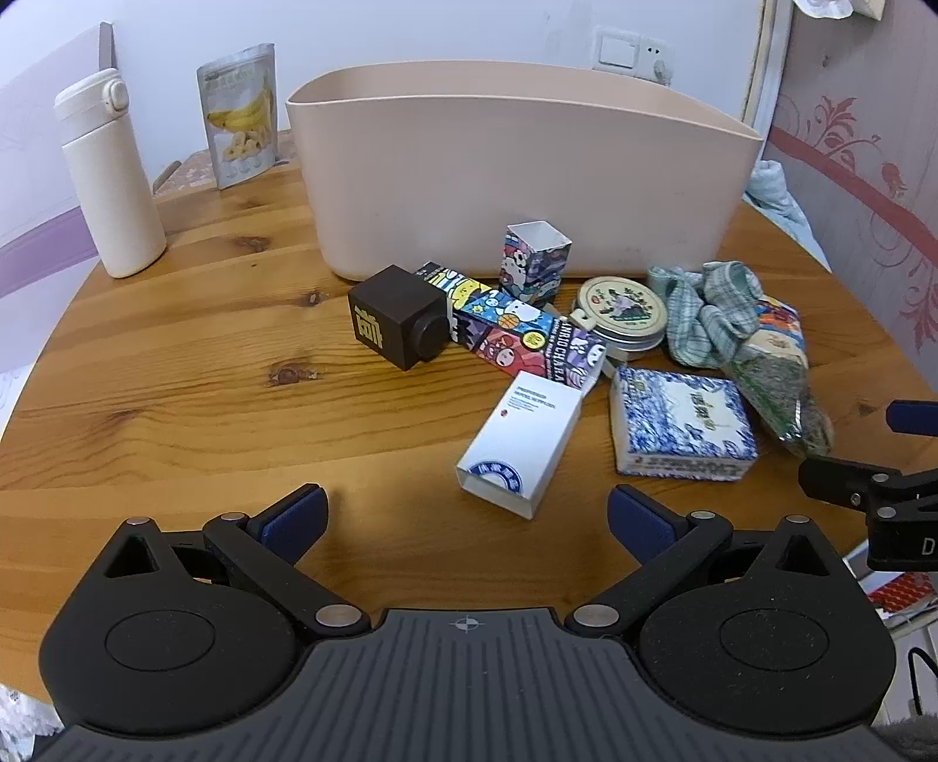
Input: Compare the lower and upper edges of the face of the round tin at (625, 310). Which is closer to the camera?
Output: The lower edge.
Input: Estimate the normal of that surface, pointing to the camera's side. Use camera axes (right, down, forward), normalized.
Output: (0.02, -0.65, -0.76)
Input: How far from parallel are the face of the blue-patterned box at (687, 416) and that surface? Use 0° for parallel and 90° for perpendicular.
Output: 3°.
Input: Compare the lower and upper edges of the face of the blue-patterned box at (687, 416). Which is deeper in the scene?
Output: The upper edge.
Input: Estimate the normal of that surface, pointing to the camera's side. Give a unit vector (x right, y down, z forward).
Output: (0.01, -0.68, -0.73)
